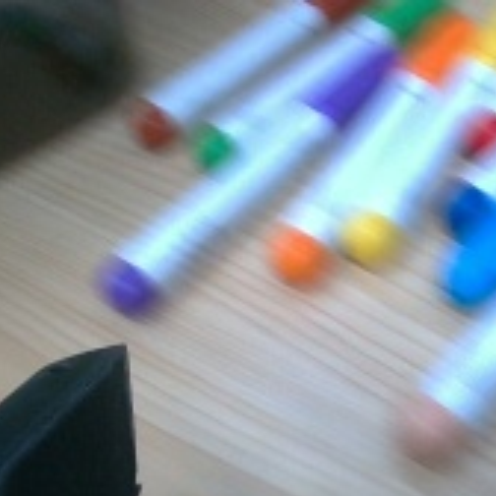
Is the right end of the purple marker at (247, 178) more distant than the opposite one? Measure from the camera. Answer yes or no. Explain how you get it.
Ends: right (395, 53); left (106, 298)
Axis, left to right (right, down, forward): x=0.67, y=-0.61, z=0.43
Result: yes

